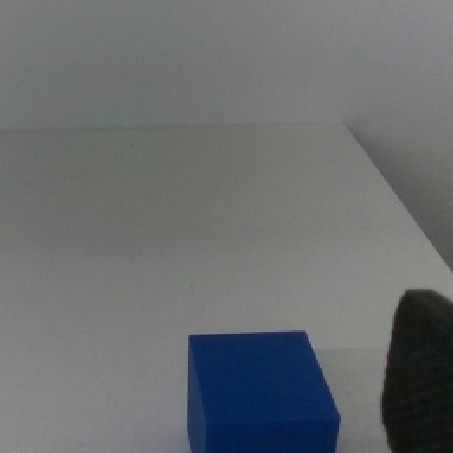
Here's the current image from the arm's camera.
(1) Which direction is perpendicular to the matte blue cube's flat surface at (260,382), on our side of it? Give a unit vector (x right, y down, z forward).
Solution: (0.05, -0.86, -0.51)
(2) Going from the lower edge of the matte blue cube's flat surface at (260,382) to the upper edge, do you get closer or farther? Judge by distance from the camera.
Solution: Farther
